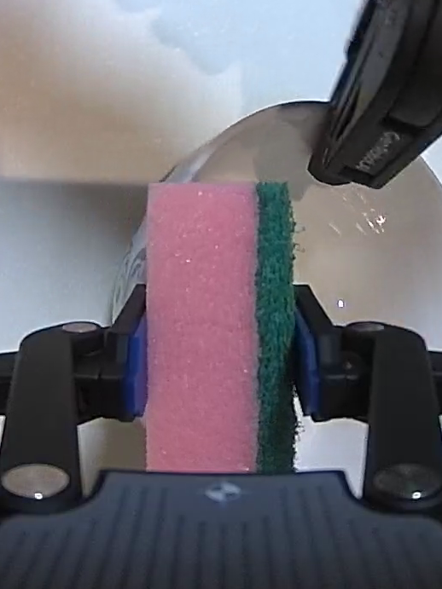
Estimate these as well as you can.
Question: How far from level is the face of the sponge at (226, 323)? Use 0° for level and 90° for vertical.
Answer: 37 deg.

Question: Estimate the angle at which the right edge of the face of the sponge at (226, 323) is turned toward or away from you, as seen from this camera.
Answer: 4 deg toward.

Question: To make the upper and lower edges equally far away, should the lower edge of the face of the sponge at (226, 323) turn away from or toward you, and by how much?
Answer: Turn it 3 deg toward me.

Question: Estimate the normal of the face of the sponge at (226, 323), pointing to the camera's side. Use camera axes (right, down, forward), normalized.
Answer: x=-0.08, y=0.01, z=-1.00

